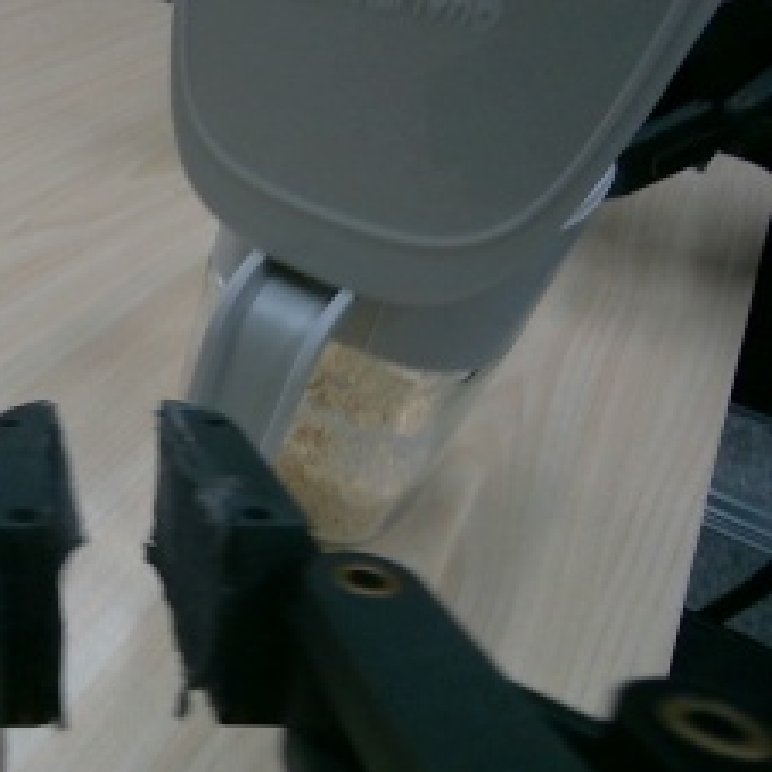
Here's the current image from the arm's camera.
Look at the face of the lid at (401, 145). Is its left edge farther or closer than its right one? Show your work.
Normal (right, down, forward): x=-0.33, y=0.46, z=-0.83
Result: farther
